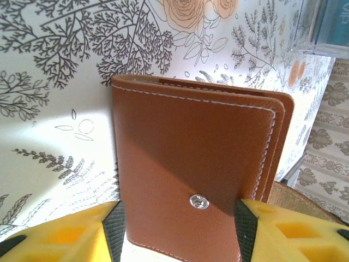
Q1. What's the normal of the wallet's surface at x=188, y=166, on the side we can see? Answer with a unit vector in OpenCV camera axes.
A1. (-0.31, 0.40, -0.87)

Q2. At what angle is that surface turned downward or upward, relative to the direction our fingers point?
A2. 2 degrees upward

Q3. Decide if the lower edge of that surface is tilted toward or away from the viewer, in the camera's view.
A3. away from the viewer

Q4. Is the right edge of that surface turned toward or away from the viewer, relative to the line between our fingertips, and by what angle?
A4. 17 degrees toward the viewer

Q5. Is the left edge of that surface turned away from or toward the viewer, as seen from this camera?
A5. away from the viewer

